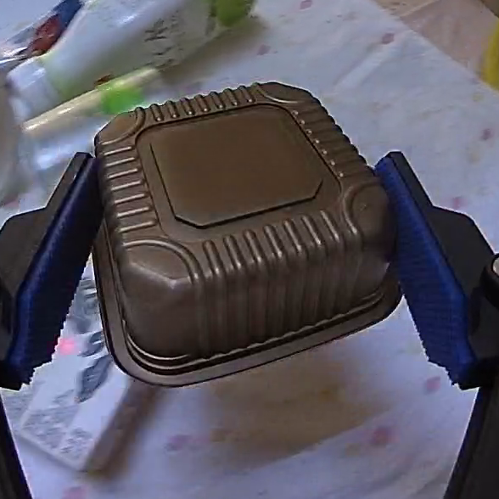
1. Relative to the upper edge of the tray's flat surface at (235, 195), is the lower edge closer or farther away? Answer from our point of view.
closer
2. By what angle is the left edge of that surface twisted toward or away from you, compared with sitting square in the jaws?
away by 1 degree
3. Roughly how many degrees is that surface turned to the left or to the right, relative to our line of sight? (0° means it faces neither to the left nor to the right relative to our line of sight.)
0 degrees
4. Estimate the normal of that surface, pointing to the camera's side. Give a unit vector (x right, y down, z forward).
[0.01, -0.59, -0.81]
